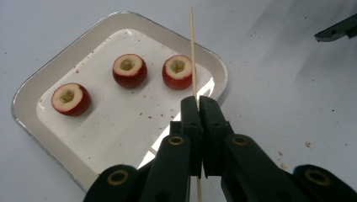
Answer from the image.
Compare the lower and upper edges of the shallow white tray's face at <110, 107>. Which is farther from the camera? the upper edge
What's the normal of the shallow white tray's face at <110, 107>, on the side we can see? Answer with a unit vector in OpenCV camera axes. [-0.04, -0.43, -0.90]
